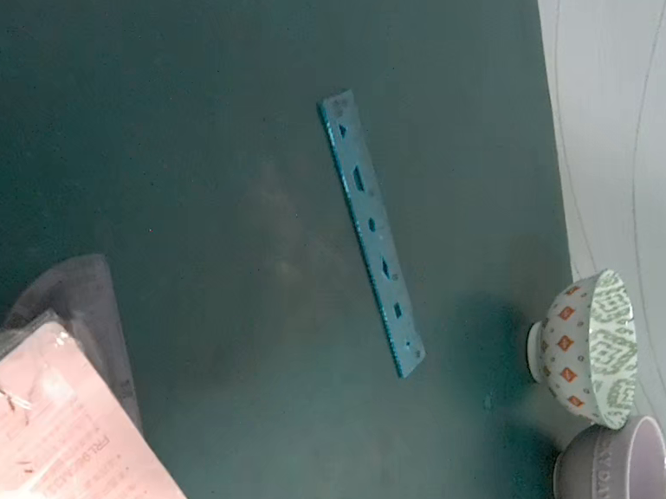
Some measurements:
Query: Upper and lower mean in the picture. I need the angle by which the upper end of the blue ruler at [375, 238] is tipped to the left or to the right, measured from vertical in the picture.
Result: left by 16°
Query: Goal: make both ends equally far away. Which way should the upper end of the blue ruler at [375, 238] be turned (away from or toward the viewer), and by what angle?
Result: turn it away from the viewer by 10°
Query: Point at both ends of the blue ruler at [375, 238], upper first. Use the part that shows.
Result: [333, 95] and [414, 374]
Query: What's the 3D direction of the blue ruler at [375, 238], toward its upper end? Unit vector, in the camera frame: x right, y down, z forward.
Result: x=-0.33, y=-0.93, z=-0.16
